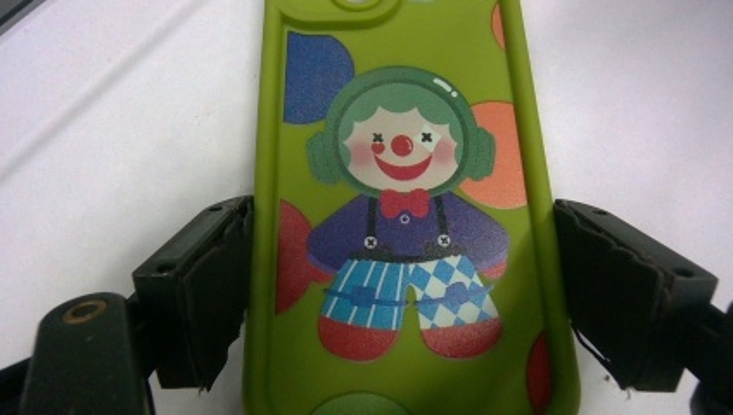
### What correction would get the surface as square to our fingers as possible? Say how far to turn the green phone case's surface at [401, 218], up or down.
turn it 33 deg down

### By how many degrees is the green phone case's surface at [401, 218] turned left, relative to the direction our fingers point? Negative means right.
0

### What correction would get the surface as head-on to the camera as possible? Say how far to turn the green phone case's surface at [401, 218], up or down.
turn it 14 deg down

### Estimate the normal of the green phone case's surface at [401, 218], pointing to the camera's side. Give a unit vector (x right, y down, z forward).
x=0.01, y=-0.27, z=-0.96

